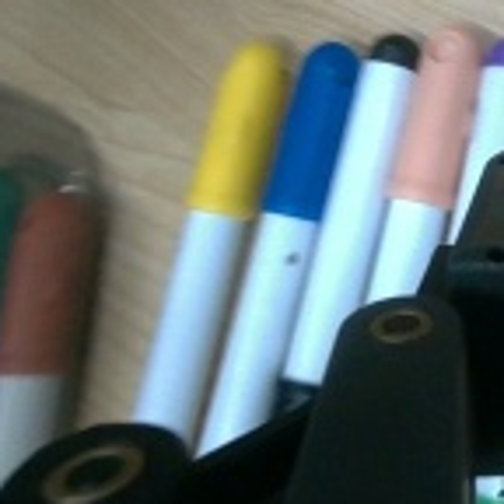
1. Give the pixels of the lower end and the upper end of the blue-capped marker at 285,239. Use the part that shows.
227,453 and 340,44
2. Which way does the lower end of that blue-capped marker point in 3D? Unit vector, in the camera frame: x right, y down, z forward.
[-0.24, 0.97, 0.05]
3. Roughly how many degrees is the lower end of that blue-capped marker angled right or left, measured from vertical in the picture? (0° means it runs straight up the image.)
left by 16°
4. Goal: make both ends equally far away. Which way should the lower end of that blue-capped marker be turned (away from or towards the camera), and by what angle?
turn it towards the camera by 2°
